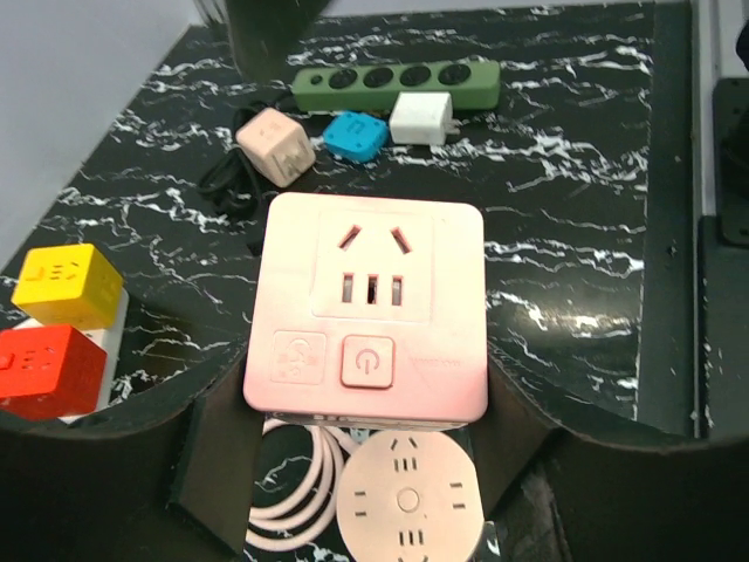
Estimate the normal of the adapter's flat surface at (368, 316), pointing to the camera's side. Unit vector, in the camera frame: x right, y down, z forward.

x=0.03, y=-0.35, z=-0.94

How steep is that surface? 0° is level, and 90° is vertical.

18°

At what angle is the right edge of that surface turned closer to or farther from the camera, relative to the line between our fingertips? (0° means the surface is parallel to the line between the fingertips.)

Farther by 2°

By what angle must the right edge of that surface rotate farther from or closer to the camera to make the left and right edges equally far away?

Turn it closer to the camera by 1°

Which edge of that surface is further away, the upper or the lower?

Upper

